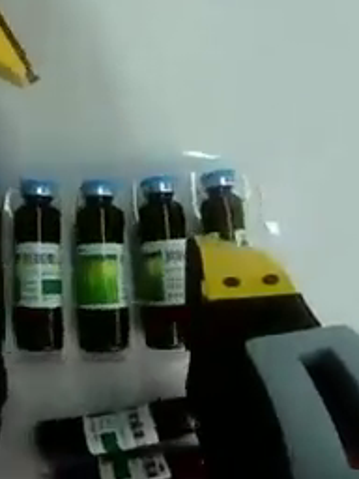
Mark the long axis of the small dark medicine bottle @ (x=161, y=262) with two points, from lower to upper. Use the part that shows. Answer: (x=162, y=347) and (x=158, y=176)
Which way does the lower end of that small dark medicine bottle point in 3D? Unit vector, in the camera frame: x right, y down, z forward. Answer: [0.06, 0.99, -0.11]
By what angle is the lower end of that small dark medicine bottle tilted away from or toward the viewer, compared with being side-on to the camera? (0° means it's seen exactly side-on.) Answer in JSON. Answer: {"direction": "toward", "degrees": 3}
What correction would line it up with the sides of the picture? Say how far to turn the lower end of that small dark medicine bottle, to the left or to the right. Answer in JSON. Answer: {"turn": "left", "degrees": 2}
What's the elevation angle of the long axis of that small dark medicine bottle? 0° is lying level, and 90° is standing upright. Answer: 2 degrees
